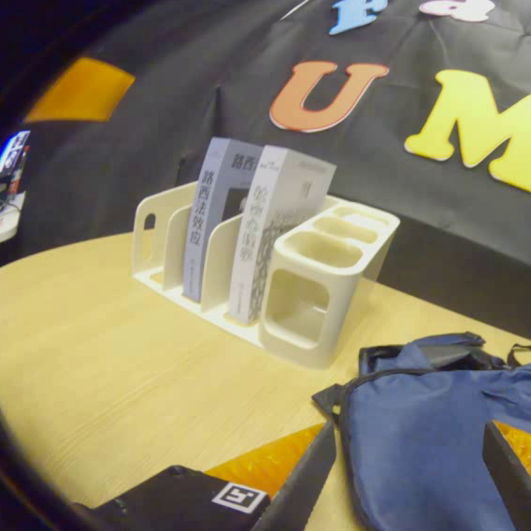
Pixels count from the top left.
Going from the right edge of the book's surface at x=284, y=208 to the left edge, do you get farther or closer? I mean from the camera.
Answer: Closer.
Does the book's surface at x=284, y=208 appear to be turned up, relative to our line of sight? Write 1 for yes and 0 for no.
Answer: 0
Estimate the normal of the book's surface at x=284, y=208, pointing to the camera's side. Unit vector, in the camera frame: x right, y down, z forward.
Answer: x=0.86, y=0.28, z=-0.42
